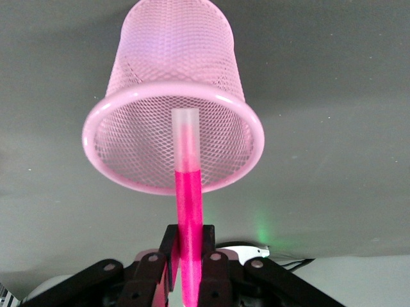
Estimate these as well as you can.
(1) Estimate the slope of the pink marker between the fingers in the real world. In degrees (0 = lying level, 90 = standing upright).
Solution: 39°.
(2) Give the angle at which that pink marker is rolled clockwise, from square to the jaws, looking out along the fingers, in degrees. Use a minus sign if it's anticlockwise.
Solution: 0
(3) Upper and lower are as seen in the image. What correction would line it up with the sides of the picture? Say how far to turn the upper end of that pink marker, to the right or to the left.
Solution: Turn it to the right by 2°.
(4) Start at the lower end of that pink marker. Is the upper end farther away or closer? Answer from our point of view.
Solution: Closer.
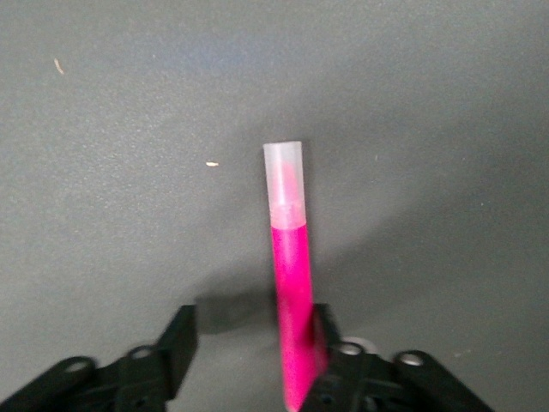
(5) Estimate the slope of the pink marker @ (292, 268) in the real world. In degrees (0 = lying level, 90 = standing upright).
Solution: 5°.
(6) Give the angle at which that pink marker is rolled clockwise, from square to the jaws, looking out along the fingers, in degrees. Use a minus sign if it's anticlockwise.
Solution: -4
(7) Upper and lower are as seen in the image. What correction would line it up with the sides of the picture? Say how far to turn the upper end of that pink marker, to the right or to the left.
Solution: Turn it to the right by 5°.
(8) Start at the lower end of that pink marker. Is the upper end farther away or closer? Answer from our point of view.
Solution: Closer.
